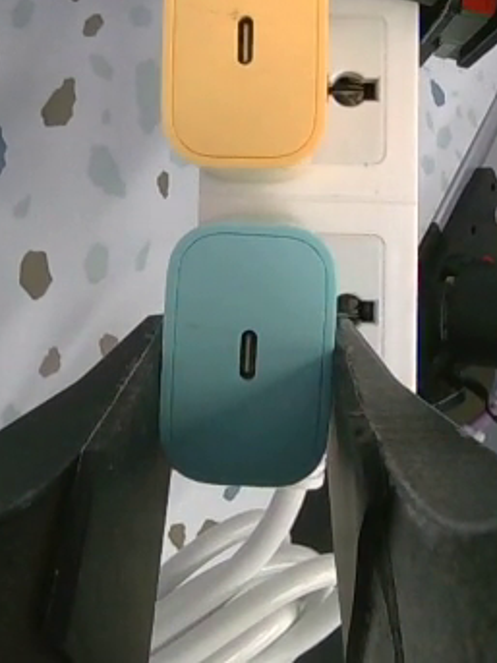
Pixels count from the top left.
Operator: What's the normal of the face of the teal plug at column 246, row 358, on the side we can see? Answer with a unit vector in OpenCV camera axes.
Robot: [0.00, 0.13, -0.99]
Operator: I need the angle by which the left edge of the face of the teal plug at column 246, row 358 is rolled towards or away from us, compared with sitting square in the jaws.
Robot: 2° towards
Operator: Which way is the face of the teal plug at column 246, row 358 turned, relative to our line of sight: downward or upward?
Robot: down
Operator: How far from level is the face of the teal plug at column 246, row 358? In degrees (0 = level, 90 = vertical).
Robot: 48°
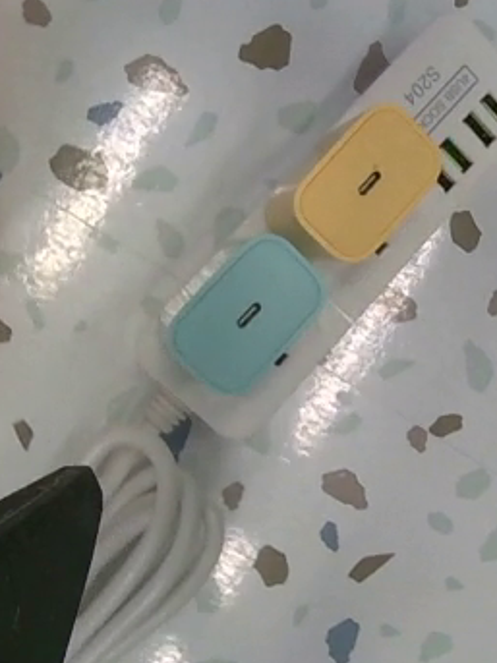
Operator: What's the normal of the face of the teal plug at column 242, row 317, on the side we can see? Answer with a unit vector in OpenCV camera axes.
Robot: [0.15, 0.06, -0.99]
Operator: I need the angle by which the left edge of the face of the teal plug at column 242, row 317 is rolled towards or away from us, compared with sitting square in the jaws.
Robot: 16° towards
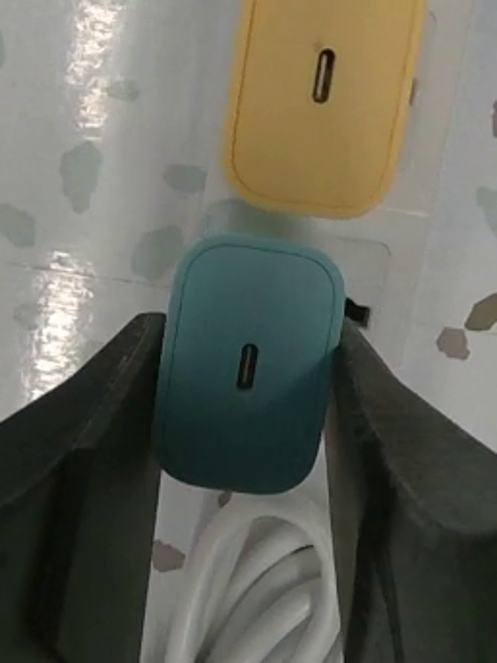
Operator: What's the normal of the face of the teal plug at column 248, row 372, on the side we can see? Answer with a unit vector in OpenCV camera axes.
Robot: [0.00, 0.26, -0.97]
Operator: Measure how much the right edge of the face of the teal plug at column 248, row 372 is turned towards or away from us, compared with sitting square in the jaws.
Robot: 2° away
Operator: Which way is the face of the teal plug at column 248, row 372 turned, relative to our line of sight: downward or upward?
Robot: down
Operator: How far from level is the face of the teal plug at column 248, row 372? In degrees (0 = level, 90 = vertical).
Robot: 5°
